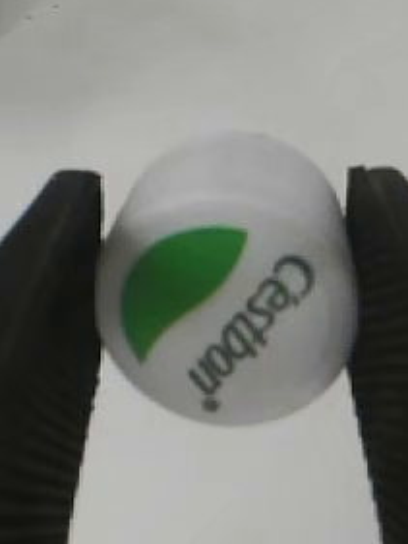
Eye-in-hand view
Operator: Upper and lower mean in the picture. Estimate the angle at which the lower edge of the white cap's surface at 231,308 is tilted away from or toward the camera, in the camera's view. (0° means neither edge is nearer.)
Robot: 36 deg away from the camera
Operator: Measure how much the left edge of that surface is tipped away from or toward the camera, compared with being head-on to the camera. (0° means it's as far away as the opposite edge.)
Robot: 5 deg away from the camera
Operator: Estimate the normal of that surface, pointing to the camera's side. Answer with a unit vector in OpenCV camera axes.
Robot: x=-0.10, y=0.55, z=-0.83
